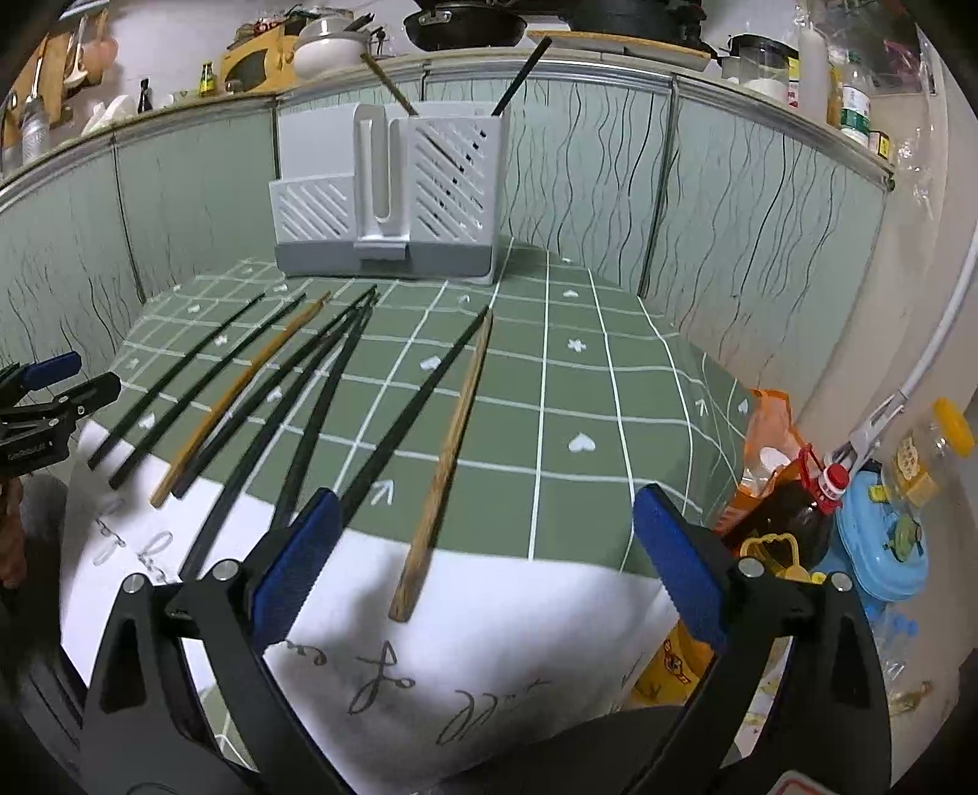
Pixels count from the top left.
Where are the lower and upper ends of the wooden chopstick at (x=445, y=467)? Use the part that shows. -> (x=401, y=622) and (x=492, y=310)
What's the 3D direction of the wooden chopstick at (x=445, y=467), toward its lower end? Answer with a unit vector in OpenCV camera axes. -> (-0.15, 0.65, -0.75)
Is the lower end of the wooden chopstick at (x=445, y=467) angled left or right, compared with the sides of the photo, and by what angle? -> left by 16°
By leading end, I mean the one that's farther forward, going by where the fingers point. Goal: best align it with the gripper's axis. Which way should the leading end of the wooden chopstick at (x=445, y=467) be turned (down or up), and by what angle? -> turn it down by 25°
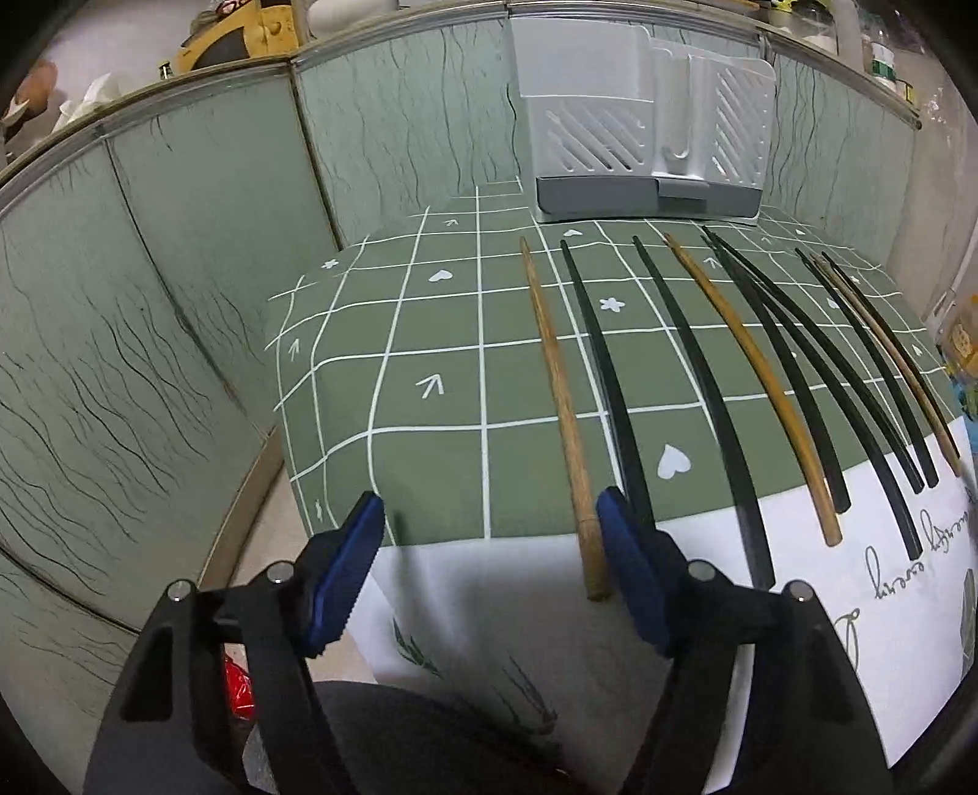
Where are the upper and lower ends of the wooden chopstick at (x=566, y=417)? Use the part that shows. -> (x=521, y=237) and (x=599, y=600)
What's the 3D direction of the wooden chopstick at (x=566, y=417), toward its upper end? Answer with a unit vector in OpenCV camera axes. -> (-0.04, -0.74, 0.67)
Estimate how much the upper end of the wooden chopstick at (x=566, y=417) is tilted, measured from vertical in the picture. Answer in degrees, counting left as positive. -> 12
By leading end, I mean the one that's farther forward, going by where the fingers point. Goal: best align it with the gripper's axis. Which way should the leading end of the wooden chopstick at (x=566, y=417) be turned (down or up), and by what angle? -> turn it down by 34°
